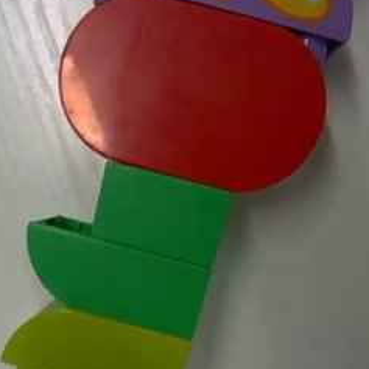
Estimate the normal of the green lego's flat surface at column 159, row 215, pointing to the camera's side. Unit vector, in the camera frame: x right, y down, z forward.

[-0.02, 0.03, -1.00]

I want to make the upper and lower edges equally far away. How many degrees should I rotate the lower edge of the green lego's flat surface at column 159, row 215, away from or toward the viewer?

turn it 5° toward the viewer

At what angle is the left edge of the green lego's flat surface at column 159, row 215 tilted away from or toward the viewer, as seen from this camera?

3° away

